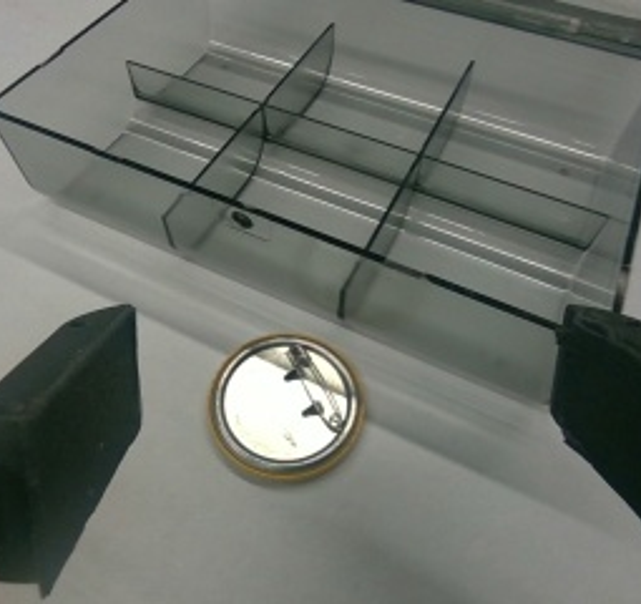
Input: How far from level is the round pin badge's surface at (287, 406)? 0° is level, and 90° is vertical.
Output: 0 degrees
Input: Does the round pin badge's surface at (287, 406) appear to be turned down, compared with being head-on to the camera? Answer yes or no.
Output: no
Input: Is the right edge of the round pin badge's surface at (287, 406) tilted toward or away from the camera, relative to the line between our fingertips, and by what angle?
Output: 1 degree toward the camera
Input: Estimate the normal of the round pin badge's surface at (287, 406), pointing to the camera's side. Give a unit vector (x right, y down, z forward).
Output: (0.03, -0.55, -0.83)
